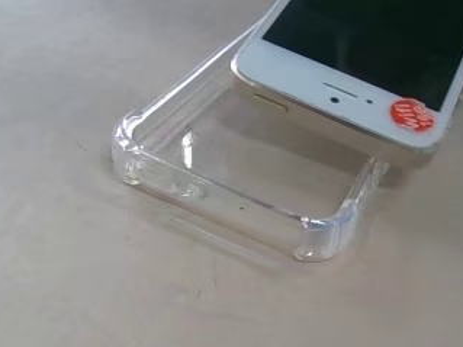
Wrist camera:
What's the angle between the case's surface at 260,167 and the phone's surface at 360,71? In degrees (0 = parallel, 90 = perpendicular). 9 degrees.
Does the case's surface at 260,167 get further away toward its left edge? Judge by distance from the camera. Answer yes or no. No.
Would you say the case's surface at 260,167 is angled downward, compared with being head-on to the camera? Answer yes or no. No.
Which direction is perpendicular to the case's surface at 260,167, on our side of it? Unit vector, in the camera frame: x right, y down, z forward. (0.08, -0.79, -0.61)
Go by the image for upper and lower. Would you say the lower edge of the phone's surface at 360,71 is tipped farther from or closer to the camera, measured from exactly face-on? Closer to the camera.
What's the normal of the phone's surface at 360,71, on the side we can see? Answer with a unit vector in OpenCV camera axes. (0.05, -0.68, -0.73)
